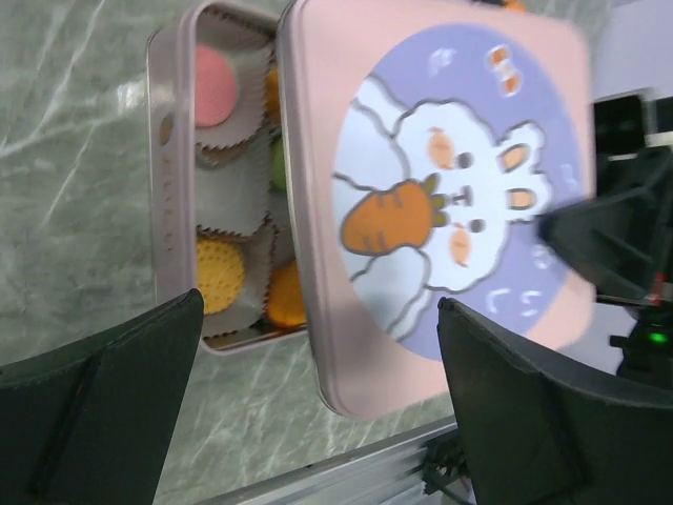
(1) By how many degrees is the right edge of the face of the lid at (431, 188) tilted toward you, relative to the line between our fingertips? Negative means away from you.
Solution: -28
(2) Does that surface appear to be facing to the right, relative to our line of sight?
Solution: yes
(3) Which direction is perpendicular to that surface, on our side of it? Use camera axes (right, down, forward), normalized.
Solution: [0.47, 0.06, -0.88]
